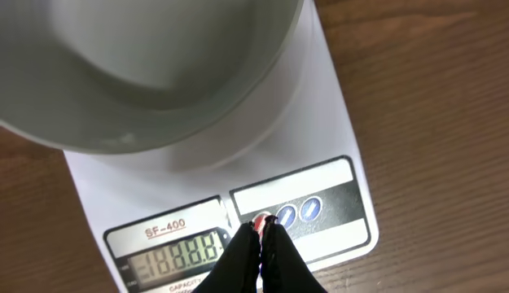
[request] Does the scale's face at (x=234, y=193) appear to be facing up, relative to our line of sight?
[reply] no
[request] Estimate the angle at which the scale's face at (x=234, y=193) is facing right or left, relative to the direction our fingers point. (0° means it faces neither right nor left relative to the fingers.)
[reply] 2 deg right
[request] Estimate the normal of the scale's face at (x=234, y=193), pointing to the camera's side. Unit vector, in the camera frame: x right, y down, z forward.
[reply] (0.01, 0.14, -0.99)
